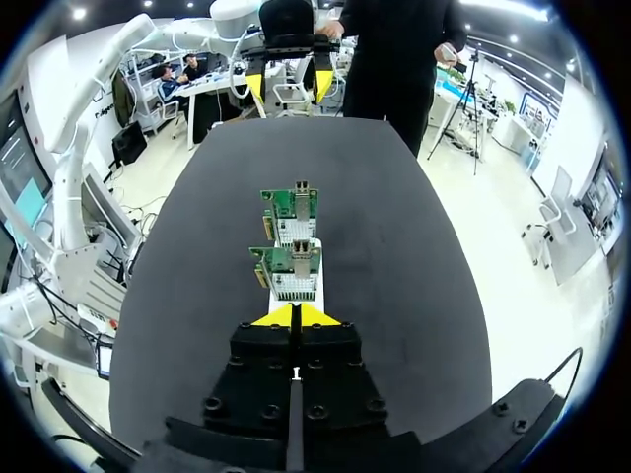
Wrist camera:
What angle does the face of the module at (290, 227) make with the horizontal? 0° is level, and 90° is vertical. 83 degrees
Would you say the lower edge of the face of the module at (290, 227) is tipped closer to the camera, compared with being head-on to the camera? no
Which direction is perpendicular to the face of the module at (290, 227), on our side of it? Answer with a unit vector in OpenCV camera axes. x=-0.03, y=0.74, z=-0.67
